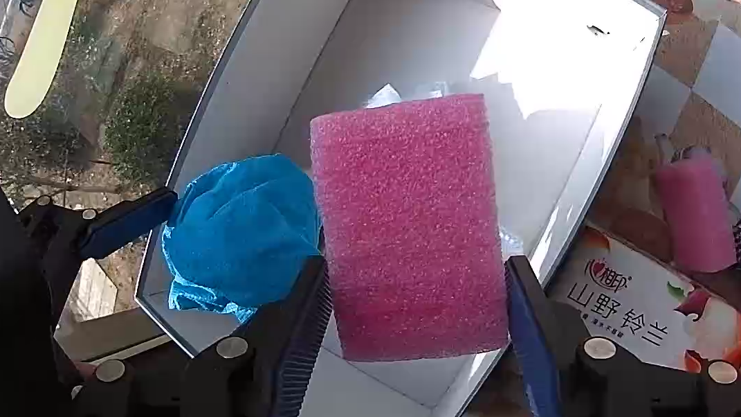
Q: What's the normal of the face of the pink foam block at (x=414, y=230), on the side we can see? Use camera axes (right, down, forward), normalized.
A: [-0.15, 0.14, -0.98]
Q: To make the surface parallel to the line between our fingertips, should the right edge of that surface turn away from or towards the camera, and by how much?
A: Turn it away from the camera by 2°
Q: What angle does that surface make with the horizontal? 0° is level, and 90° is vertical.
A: 11°
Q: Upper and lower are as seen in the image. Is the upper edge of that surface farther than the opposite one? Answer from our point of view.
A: No
